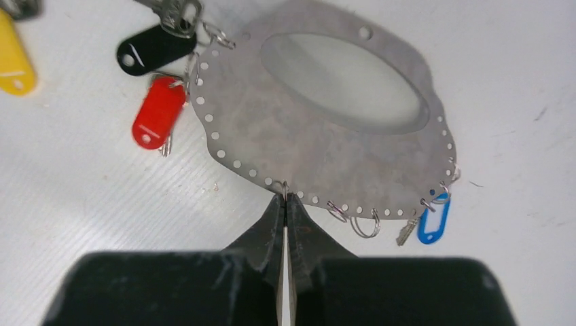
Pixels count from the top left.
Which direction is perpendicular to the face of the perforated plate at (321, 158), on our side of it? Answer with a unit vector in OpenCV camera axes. [0.23, 0.07, -0.97]
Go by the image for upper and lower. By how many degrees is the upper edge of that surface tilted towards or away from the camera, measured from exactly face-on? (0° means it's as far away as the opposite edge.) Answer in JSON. {"direction": "towards", "degrees": 3}
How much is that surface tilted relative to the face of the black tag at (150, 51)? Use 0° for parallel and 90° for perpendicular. 15 degrees.
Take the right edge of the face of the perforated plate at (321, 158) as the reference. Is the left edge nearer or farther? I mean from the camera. Nearer.
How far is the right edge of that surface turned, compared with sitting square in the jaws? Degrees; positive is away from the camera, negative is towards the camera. 14
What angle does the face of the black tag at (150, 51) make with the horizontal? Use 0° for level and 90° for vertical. 1 degree.
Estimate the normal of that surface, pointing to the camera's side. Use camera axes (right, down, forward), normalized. [0.10, 0.29, -0.95]
